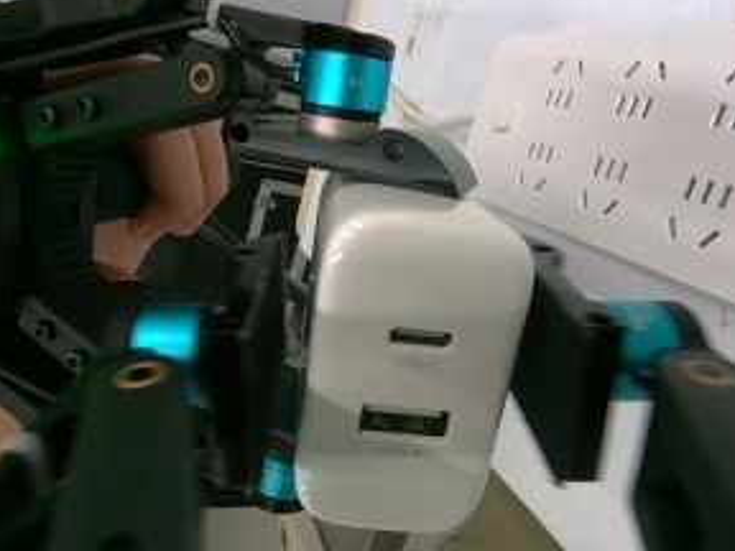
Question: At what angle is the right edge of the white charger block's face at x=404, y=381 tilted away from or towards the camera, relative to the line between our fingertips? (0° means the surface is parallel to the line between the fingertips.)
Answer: towards by 2 degrees

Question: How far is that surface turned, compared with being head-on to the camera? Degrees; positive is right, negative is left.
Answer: 6

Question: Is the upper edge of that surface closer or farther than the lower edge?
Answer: closer

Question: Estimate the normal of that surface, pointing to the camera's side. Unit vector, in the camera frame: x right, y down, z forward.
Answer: [0.03, 0.33, -0.95]

